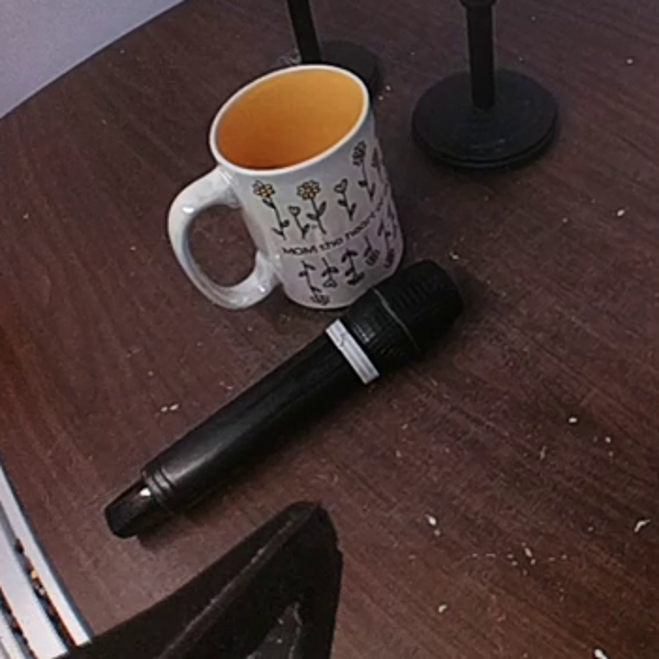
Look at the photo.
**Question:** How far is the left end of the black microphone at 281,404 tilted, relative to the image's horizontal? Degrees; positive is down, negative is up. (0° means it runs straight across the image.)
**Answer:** 36

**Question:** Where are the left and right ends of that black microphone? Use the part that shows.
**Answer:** 110,529 and 452,280

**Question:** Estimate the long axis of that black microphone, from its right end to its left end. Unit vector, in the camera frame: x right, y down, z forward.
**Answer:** (-0.82, 0.58, 0.00)

